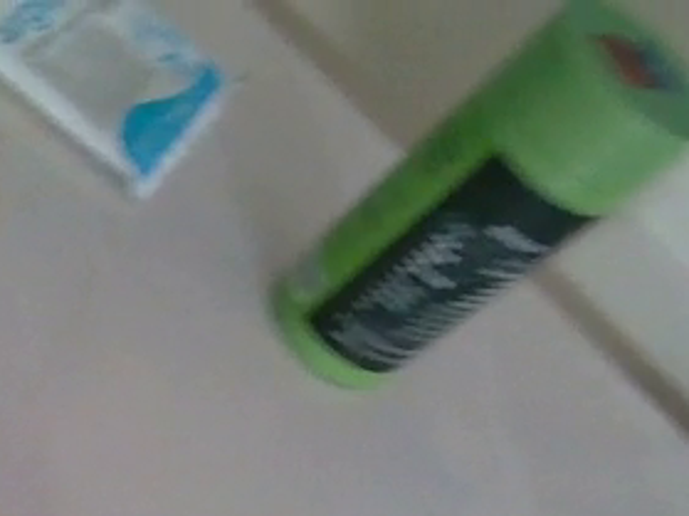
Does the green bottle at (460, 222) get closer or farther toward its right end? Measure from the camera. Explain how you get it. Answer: Ends: right (664, 42); left (303, 361)
Axis, left to right (right, down, forward): [0.62, -0.62, -0.49]
Result: Closer.
